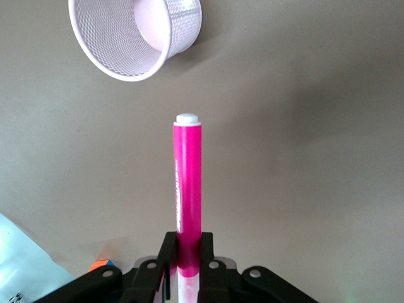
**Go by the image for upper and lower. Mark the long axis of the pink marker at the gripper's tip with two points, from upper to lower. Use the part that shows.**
(186, 113) and (190, 302)

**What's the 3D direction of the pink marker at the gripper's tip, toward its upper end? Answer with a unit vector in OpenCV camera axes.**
(0.00, -0.97, -0.25)

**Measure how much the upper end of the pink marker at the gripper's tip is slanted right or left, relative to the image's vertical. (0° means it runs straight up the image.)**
Left by 1 degree.

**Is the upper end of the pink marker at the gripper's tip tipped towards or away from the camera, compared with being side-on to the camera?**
Towards the camera.

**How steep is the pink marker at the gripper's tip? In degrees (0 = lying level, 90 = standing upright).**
18 degrees.

